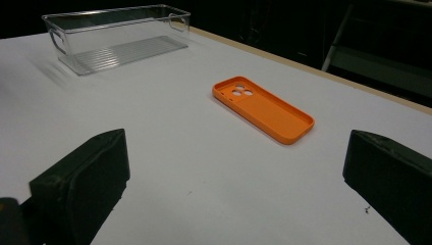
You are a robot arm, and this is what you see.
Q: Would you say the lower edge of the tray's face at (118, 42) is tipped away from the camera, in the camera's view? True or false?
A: true
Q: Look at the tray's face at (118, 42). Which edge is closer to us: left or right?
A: left
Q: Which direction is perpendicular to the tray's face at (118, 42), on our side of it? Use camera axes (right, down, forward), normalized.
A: x=0.73, y=0.51, z=-0.45
